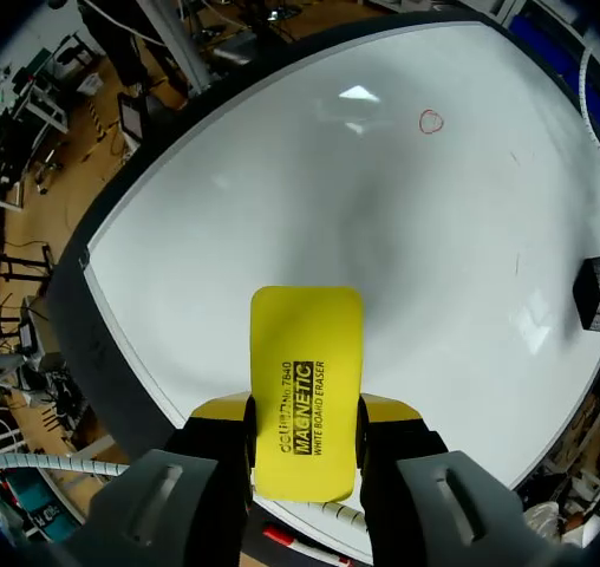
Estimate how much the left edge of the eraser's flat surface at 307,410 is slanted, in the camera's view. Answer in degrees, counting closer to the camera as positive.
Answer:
0
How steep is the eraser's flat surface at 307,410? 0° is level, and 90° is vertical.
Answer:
8°.
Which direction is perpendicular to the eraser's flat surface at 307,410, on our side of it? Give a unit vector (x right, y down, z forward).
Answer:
[-0.03, -0.18, -0.98]
